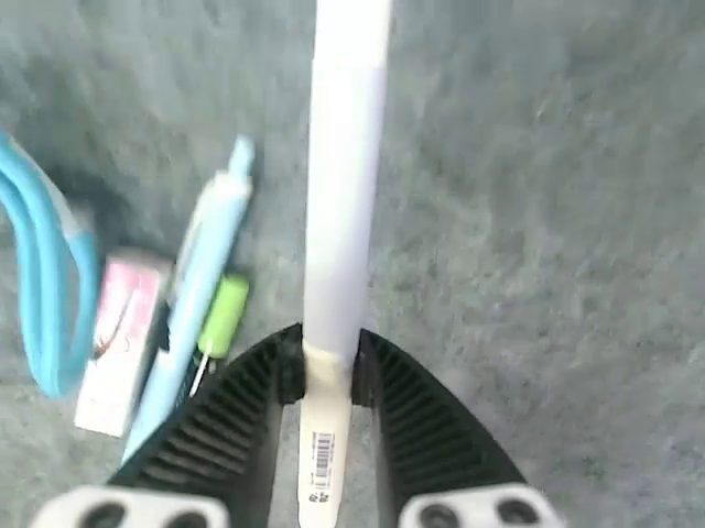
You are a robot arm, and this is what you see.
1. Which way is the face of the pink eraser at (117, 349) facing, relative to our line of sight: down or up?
down
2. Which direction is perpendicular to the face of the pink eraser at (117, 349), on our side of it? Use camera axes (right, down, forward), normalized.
[-0.01, 0.28, -0.96]
